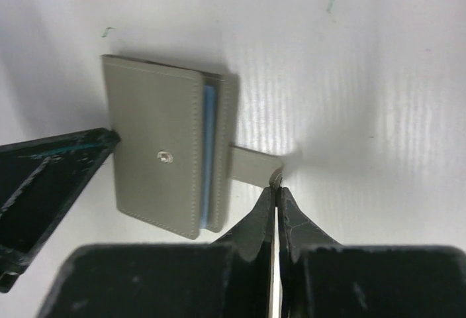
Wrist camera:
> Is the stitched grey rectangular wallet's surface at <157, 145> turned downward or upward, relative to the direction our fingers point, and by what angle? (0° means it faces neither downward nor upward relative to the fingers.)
31 deg upward.
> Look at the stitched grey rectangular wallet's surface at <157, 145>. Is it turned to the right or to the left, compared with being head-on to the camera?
To the left.
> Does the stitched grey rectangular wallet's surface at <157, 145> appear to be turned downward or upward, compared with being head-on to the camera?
Downward.
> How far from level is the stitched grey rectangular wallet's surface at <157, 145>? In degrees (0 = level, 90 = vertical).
5 deg.
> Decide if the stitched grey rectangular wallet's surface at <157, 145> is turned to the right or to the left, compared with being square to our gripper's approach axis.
To the left.
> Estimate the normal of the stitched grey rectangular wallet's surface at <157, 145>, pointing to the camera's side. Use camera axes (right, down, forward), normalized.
x=-0.48, y=0.32, z=-0.82
